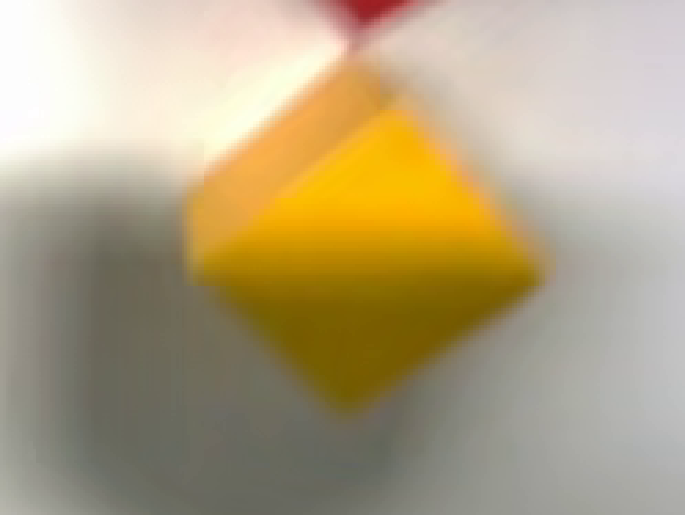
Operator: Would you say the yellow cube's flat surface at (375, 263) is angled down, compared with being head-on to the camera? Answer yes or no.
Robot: Yes.
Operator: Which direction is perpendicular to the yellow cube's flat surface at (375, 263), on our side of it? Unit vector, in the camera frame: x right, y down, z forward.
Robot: (0.18, 0.29, -0.94)
